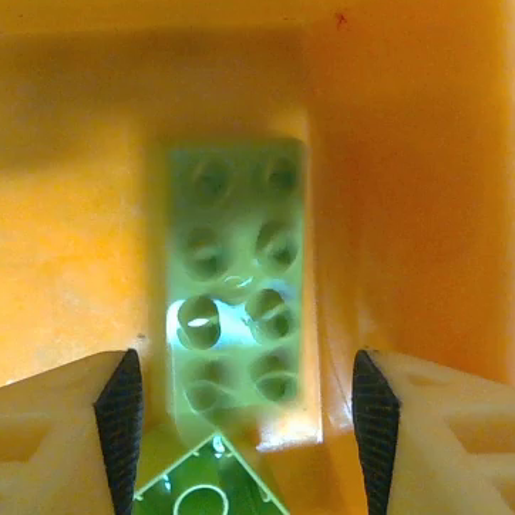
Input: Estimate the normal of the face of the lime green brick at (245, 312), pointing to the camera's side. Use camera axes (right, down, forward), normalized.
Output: [0.24, 0.28, -0.93]
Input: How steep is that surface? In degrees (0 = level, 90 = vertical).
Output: 0 deg
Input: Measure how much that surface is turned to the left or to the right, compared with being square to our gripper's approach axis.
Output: 13 deg to the right
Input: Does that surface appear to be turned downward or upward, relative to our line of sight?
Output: downward
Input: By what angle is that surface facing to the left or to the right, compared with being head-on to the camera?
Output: 14 deg to the right
